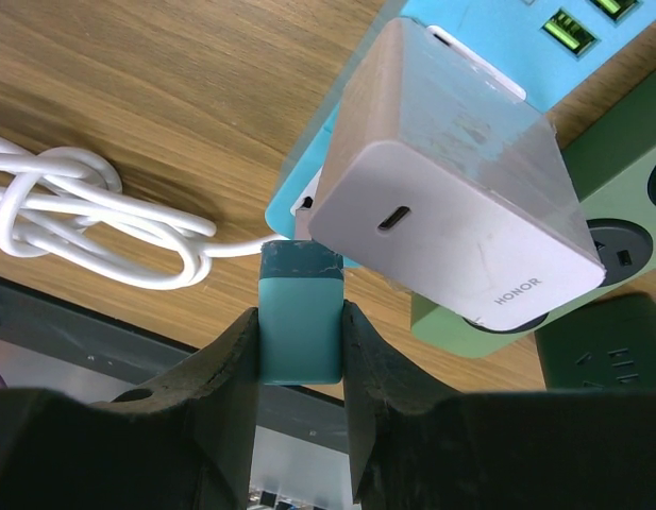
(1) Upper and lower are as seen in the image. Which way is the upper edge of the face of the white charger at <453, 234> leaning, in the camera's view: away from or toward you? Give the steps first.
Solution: Normal (right, down, forward): x=-0.21, y=0.70, z=-0.68
Result: Toward me
